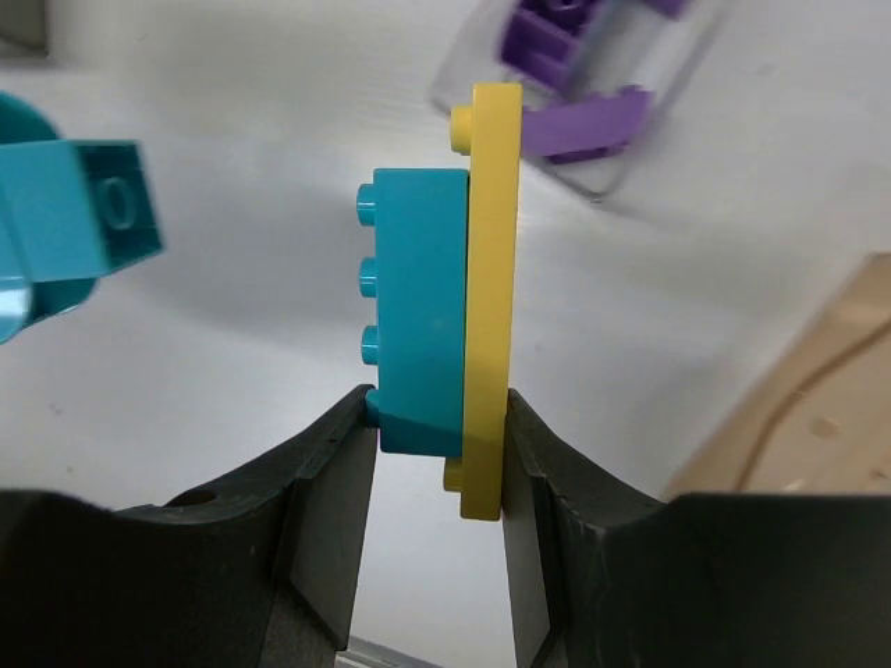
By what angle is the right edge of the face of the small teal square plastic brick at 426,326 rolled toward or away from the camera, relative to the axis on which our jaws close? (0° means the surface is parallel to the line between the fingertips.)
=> 4 degrees toward the camera.
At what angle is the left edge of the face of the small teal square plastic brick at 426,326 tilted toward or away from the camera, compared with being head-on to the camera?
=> 8 degrees away from the camera.
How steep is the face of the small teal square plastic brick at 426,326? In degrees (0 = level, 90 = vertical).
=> 11 degrees.
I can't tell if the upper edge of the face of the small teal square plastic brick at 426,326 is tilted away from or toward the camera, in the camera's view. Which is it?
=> Toward the camera.
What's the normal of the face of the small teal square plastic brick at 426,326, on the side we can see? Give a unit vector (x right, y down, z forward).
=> x=-0.09, y=0.27, z=-0.96
